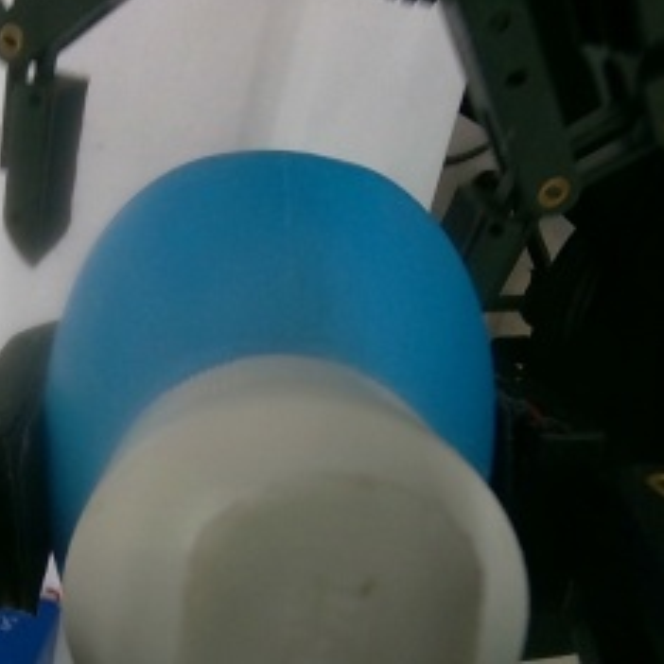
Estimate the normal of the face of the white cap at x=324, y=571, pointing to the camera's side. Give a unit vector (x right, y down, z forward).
[0.20, 0.13, -0.97]
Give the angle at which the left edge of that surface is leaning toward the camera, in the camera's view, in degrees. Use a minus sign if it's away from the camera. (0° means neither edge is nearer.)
11
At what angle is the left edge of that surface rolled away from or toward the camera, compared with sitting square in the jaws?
Away from the camera by 2°.
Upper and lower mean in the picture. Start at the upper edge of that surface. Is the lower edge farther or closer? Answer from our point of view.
Farther.
